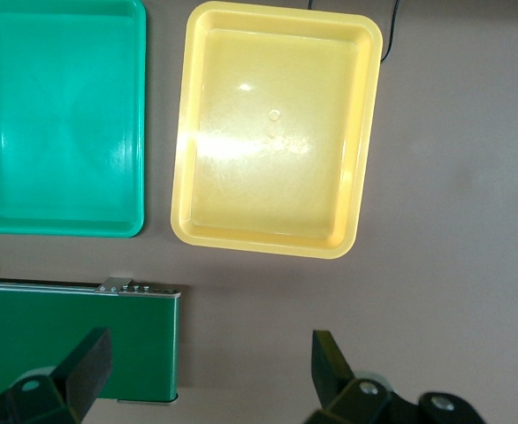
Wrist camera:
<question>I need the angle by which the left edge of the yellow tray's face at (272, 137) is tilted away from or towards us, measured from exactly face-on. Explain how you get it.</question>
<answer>Normal (right, down, forward): (0.05, 0.10, -0.99)
Result: towards by 5°</answer>
